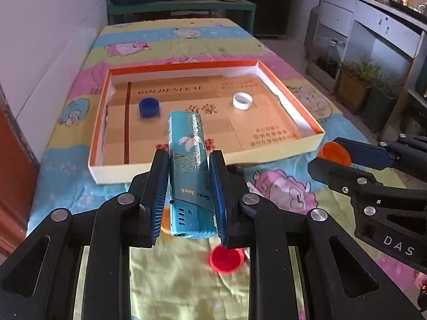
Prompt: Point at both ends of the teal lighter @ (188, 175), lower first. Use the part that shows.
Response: (192, 239) and (185, 110)

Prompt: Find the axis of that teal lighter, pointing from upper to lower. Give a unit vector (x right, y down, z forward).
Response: (0.11, 0.90, -0.43)

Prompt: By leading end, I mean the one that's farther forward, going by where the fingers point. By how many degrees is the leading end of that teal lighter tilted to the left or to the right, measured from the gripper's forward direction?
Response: to the left by 4 deg

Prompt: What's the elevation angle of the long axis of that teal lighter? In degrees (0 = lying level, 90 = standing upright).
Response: 13 deg

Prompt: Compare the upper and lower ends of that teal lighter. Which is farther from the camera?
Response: the upper end

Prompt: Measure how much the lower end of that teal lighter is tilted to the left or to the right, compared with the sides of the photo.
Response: to the right by 3 deg

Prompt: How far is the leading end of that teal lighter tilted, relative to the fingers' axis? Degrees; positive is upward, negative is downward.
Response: 33

